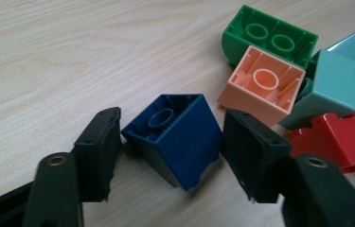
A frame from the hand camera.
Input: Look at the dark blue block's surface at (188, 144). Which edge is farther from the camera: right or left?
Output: right
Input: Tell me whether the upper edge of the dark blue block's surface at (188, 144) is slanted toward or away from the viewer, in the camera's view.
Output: toward
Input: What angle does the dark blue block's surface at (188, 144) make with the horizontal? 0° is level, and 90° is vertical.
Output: 46°
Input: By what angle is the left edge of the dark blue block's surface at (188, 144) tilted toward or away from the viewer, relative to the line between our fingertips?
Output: 34° toward
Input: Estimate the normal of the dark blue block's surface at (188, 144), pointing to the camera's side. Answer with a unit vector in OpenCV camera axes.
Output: x=0.65, y=0.11, z=-0.75
